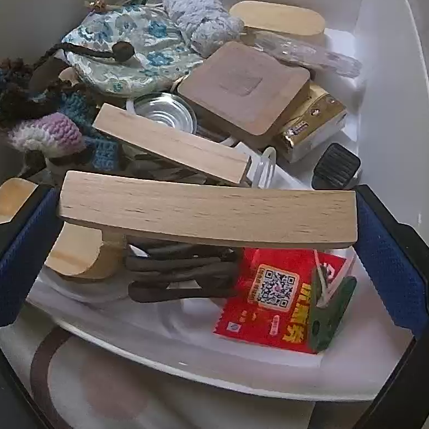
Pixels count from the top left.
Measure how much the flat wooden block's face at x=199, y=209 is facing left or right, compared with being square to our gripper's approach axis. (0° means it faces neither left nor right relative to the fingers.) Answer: 5° left
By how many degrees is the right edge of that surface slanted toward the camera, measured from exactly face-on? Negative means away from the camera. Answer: 4
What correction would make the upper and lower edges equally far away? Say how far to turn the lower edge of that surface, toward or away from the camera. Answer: turn it 11° away from the camera
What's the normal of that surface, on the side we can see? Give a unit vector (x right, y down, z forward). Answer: [-0.03, -0.17, -0.98]
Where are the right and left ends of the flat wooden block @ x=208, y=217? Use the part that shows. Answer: x=358, y=224 and x=60, y=193
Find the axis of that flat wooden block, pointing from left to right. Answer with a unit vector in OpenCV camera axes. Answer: [0.99, 0.11, -0.05]
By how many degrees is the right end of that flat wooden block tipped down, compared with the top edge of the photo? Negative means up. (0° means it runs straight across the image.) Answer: 6
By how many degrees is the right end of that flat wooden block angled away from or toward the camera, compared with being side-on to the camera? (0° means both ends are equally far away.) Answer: 4° toward
